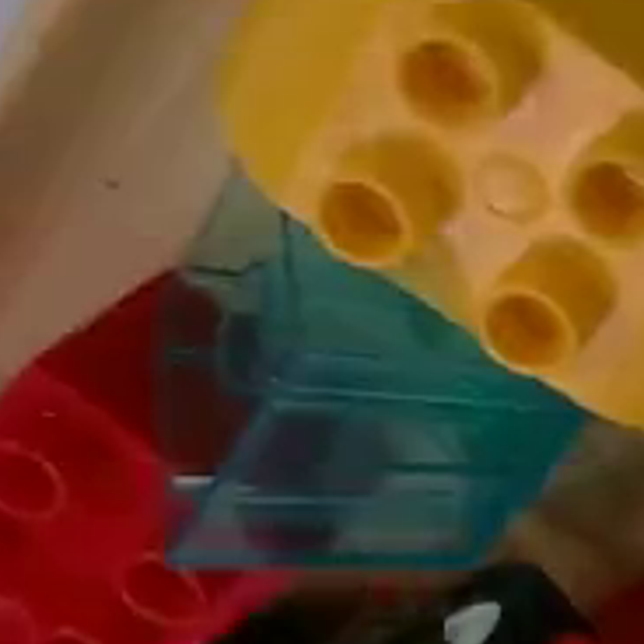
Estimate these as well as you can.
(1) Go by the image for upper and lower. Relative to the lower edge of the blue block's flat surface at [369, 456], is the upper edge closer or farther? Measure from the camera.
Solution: closer
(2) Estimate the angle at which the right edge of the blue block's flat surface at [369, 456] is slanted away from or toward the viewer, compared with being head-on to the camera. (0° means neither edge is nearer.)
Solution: away from the viewer by 5°
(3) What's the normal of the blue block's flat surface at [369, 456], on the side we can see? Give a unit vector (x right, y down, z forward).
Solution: [0.03, 0.54, -0.84]
